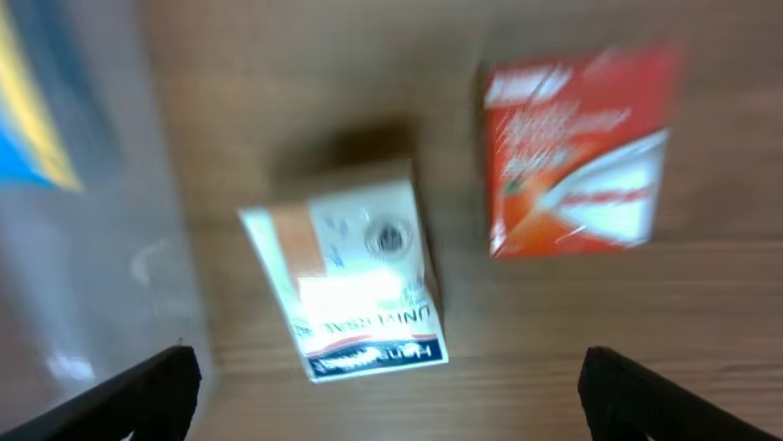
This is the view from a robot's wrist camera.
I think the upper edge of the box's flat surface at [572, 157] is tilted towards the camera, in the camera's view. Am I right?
yes
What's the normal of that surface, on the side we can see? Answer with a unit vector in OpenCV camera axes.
[-0.05, 0.44, -0.90]
